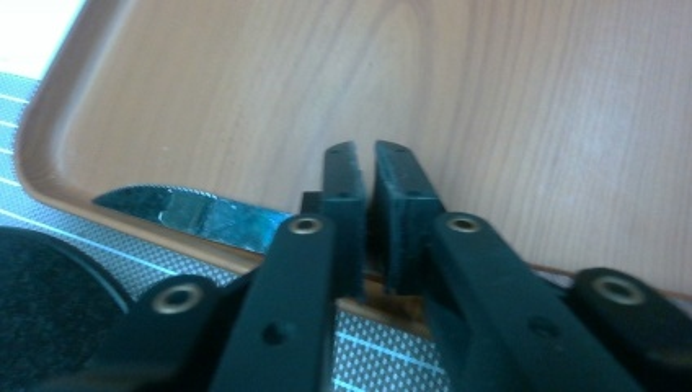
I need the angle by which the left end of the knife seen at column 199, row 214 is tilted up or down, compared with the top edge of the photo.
13 degrees up
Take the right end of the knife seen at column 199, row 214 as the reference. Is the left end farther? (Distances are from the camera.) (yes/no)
yes
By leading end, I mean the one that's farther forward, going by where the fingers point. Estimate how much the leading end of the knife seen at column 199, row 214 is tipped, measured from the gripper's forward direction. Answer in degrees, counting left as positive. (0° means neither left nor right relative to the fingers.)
71
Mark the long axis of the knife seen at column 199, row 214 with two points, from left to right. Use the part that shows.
column 96, row 190 and column 285, row 235
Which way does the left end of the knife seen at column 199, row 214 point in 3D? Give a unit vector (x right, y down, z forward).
[-0.94, -0.18, 0.28]
